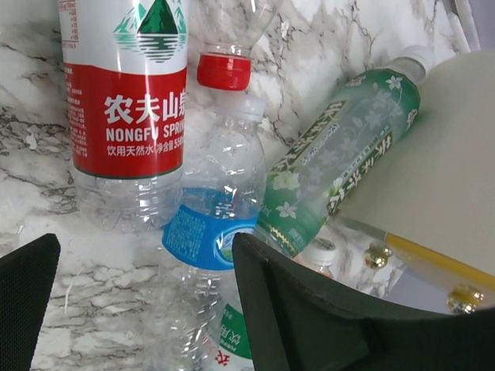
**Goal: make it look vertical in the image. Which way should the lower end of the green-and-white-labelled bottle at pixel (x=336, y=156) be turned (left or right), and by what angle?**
turn it 38° right

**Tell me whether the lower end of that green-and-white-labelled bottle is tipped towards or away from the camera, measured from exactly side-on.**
towards

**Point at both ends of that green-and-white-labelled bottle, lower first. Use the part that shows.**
(x=267, y=243) and (x=422, y=46)

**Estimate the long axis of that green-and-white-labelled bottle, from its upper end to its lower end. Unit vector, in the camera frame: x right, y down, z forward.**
[-0.60, 0.76, -0.26]

